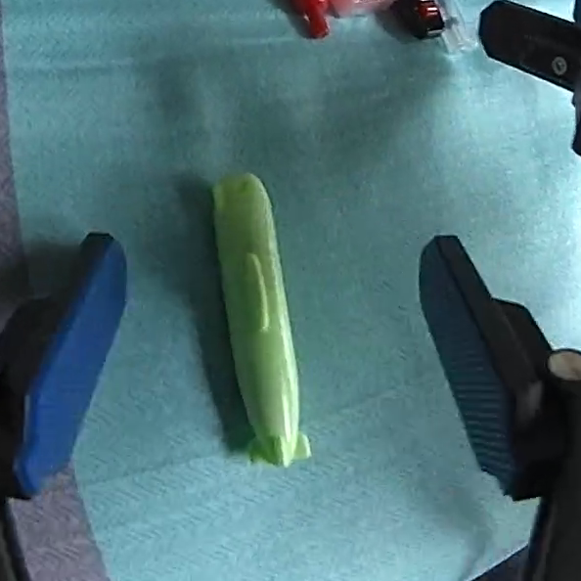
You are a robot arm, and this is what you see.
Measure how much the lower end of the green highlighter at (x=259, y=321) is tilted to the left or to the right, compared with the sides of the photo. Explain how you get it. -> Ends: lower (x=283, y=466); upper (x=236, y=174)
Result: to the right by 9 degrees
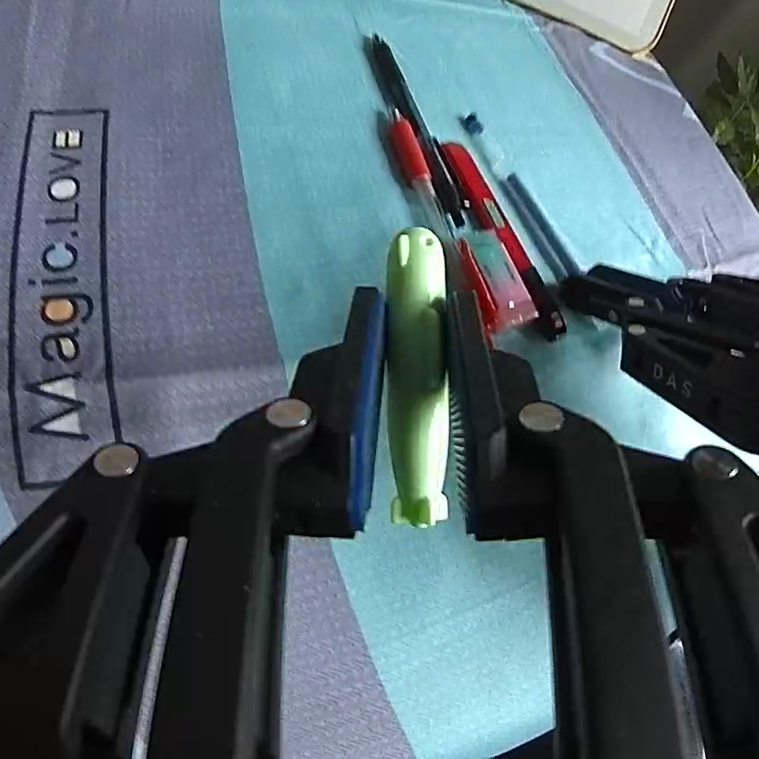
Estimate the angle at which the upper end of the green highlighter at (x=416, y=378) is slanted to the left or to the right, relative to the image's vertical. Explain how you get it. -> Ends: upper (x=412, y=227); lower (x=421, y=526)
Result: to the left by 2 degrees
